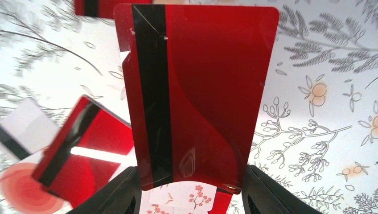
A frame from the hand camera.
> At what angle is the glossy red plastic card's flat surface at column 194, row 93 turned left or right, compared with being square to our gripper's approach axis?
1° left
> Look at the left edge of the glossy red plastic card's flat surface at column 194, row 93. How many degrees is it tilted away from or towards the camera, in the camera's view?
1° away
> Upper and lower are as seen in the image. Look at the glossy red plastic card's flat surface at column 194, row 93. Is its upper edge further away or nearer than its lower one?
nearer
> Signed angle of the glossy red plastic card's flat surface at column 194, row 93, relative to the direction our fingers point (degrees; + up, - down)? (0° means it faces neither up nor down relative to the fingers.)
-3
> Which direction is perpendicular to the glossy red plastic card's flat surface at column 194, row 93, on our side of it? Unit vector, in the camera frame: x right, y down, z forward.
(-0.04, 0.47, -0.88)
